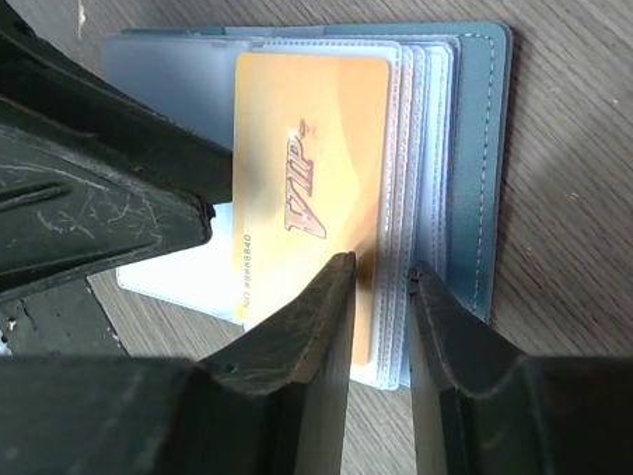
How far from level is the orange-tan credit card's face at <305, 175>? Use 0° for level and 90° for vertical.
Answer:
2 deg
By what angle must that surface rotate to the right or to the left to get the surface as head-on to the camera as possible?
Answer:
turn it to the right by 41 deg
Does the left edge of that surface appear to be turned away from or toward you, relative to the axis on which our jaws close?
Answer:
away from me
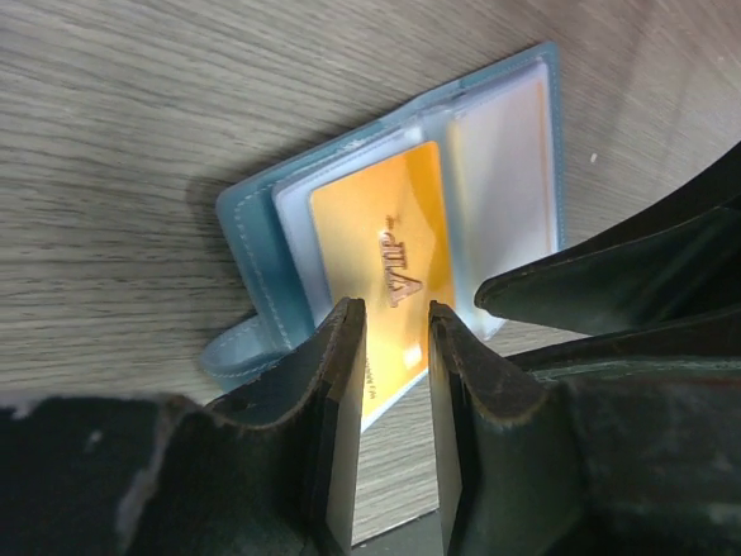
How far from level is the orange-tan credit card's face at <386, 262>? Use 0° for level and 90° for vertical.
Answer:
1 deg
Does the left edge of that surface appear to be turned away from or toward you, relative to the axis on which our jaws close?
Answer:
toward me
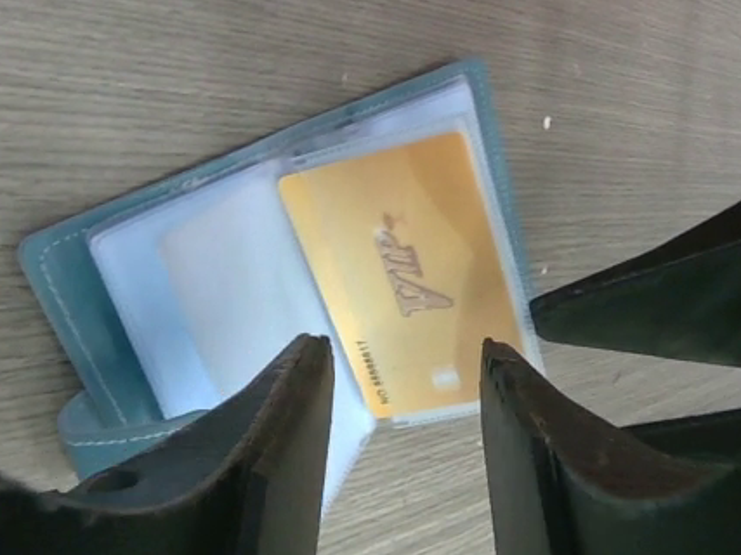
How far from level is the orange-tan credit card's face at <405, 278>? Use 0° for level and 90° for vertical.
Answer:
61 deg
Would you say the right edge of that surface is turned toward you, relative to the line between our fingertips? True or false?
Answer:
true
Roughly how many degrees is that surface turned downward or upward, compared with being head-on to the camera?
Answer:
downward by 31 deg
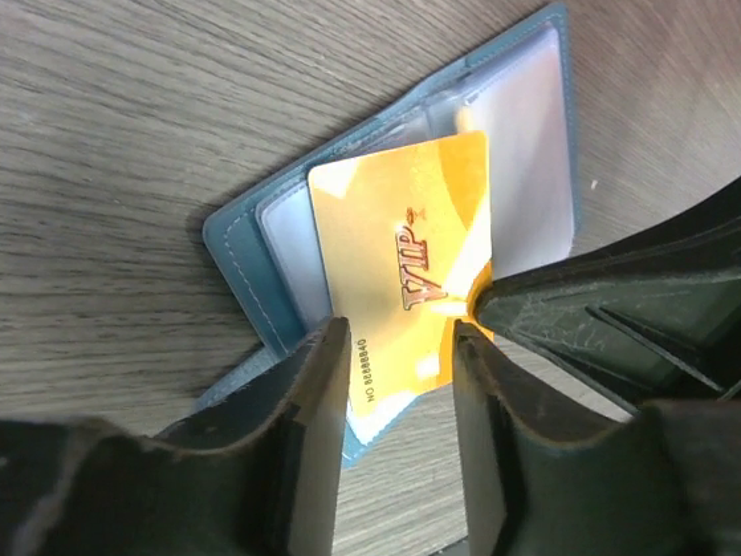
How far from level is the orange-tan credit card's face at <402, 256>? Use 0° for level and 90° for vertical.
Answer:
15 deg
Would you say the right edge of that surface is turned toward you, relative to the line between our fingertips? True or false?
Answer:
false
